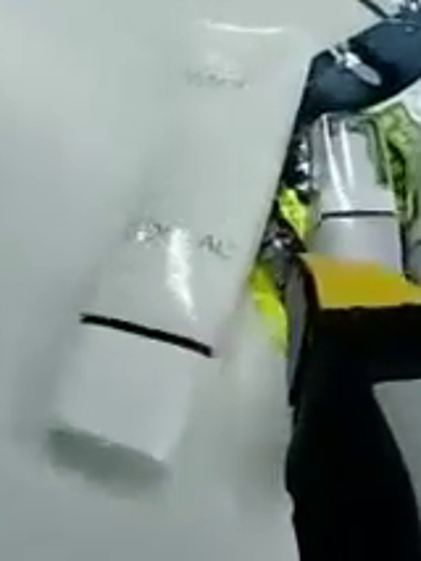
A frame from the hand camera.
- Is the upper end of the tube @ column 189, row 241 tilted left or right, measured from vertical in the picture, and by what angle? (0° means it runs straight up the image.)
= 21° right
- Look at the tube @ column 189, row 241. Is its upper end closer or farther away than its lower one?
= farther away
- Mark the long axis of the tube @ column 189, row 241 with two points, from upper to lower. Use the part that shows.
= column 258, row 22 and column 98, row 449
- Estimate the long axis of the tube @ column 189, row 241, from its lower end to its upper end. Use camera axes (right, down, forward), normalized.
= (0.27, -0.85, 0.46)
